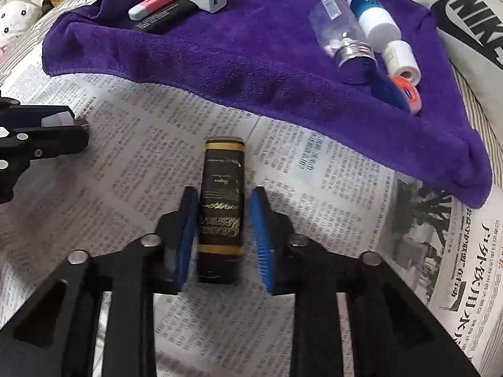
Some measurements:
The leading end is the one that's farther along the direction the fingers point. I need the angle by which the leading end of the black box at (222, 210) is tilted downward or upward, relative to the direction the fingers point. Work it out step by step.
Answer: Ends: upper (224, 136); lower (219, 284)
Axis, lower to upper (right, down, forward): (-0.02, -0.95, 0.33)
Fingers: (-0.10, -0.47, 0.88)
Result: 43 deg up
